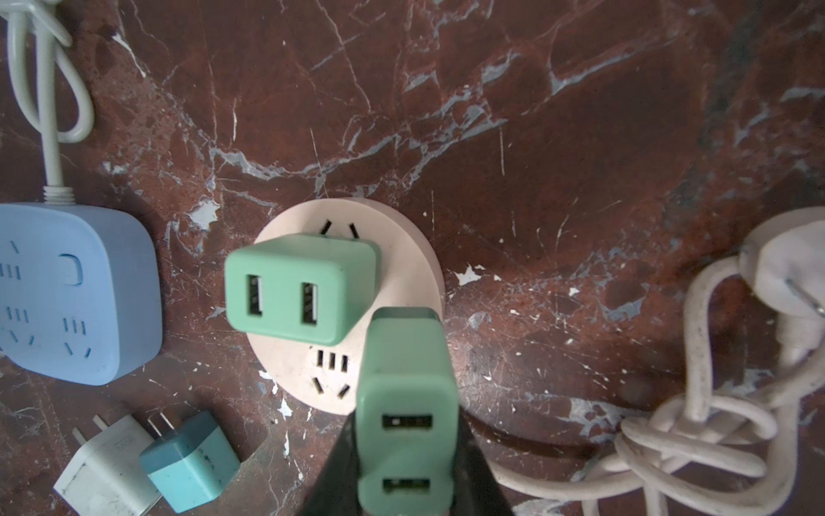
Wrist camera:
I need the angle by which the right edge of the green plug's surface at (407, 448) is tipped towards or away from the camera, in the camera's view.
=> 0 degrees.
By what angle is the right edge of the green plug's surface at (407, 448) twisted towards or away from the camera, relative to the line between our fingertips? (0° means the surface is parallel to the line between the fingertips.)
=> Towards by 2 degrees.
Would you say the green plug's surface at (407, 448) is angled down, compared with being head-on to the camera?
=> Yep.
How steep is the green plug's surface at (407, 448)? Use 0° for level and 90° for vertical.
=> 9 degrees.
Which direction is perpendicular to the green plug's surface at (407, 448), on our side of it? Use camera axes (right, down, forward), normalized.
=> (0.02, 0.21, -0.98)
